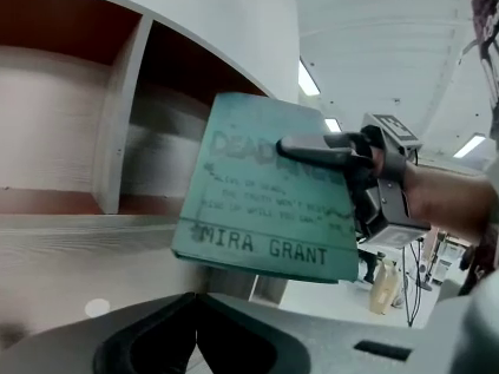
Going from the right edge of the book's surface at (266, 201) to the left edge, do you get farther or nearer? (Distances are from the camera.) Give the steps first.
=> Normal (right, down, forward): x=0.23, y=-0.55, z=-0.80
Result: Nearer
